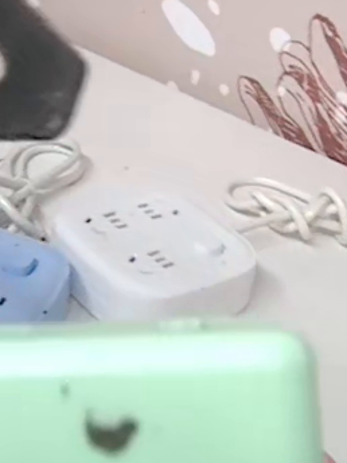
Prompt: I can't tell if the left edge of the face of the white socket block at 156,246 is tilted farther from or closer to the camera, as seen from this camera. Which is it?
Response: Closer.

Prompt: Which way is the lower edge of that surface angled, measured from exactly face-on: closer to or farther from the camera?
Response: Closer.

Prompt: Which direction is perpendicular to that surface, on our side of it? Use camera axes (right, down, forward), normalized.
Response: [0.15, -0.86, -0.49]

